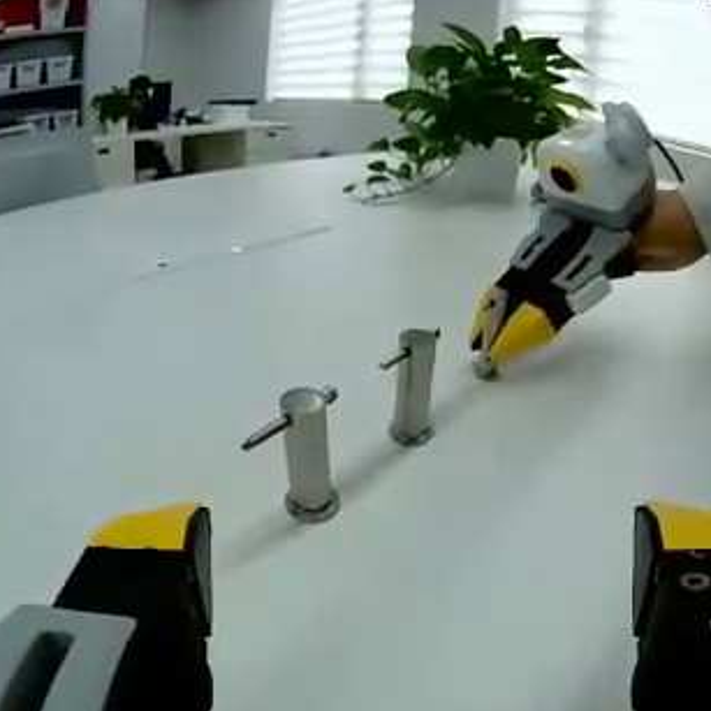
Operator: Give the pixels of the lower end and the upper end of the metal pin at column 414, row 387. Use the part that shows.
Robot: column 411, row 446 and column 417, row 328
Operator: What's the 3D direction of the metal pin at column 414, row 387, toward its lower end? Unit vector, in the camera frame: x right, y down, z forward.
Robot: x=0.01, y=0.87, z=0.50
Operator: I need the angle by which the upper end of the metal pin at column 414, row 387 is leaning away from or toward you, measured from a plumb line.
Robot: 0 degrees.
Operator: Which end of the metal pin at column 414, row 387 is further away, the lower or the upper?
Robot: The lower end.
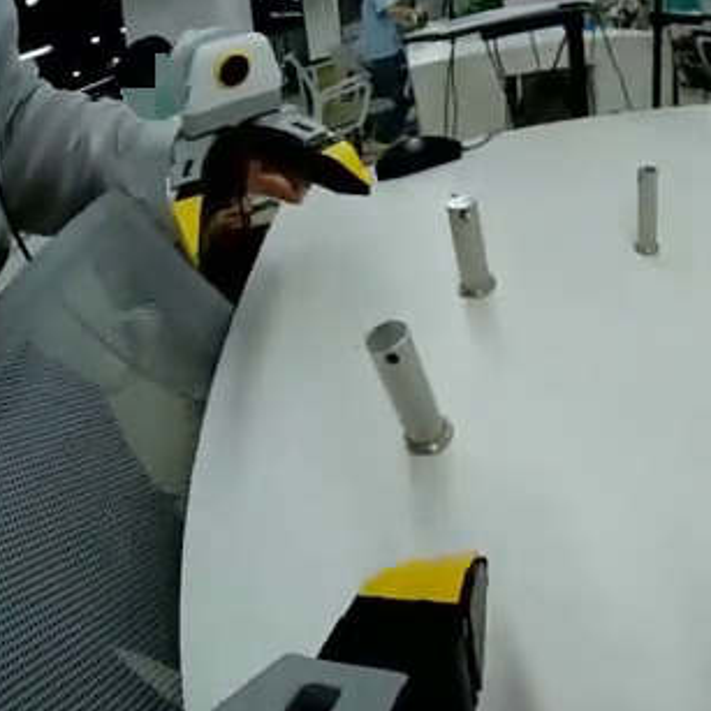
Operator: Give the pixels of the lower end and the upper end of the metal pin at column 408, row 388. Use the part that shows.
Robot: column 437, row 453 and column 382, row 323
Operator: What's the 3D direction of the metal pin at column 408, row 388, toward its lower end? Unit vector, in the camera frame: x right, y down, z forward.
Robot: x=0.35, y=0.74, z=0.57
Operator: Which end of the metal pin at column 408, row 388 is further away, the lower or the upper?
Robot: The lower end.
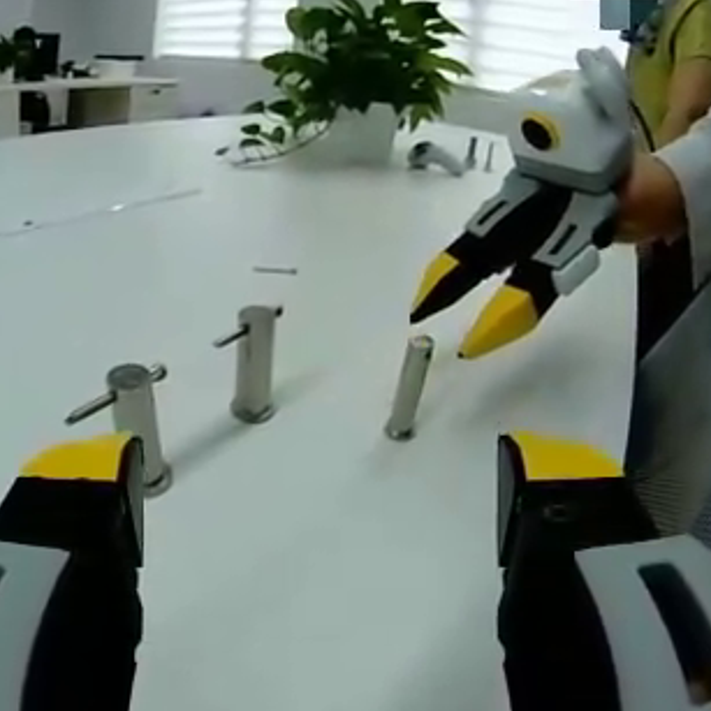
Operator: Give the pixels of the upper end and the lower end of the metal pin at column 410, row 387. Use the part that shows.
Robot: column 423, row 335 and column 396, row 439
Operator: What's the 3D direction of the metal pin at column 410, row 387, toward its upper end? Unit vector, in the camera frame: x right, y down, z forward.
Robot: x=0.15, y=-0.84, z=-0.51
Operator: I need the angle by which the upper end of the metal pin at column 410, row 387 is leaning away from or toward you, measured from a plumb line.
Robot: 2 degrees away from me.
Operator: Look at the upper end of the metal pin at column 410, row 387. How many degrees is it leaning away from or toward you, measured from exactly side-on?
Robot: 34 degrees toward me.
